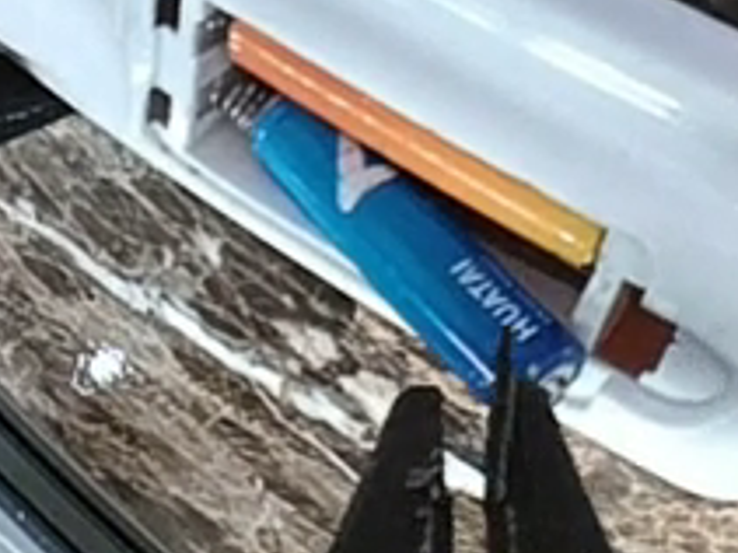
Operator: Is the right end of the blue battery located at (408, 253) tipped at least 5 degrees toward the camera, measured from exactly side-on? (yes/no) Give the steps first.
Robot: Ends: right (558, 391); left (263, 111)
Axis, left to right (right, down, forward): x=0.67, y=0.67, z=-0.30
Result: yes
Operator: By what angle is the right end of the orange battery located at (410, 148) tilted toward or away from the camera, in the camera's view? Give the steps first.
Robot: Ends: right (598, 254); left (226, 36)
Axis, left to right (right, down, forward): x=0.81, y=0.52, z=-0.27
Result: 18 degrees toward
